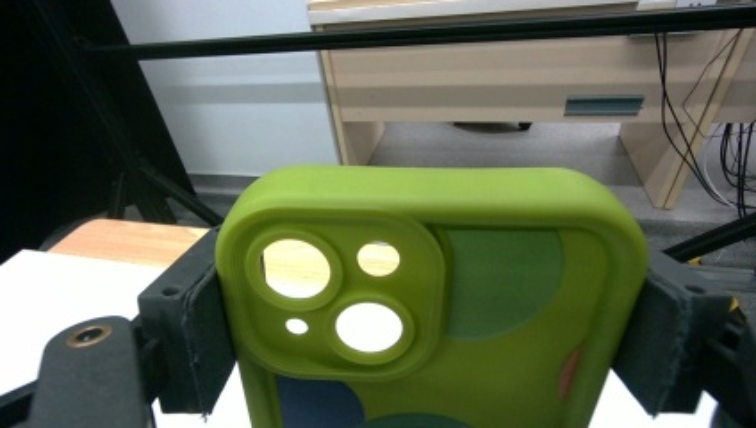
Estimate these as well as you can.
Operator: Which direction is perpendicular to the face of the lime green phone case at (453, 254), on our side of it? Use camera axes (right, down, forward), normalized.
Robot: (-0.04, 0.39, -0.92)
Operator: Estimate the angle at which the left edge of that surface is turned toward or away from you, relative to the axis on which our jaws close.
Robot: 3° away.
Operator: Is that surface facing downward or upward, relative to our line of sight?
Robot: Down.
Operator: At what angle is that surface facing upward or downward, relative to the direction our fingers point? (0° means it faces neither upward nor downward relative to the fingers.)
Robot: 6° down.
